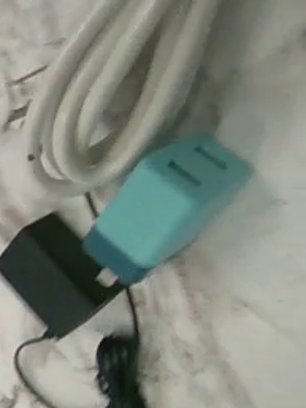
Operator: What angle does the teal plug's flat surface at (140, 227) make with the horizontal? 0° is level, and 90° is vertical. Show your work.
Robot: Normal (right, down, forward): [-0.55, 0.16, -0.82]
Up: [-0.49, 0.32, -0.81]
Result: 10°
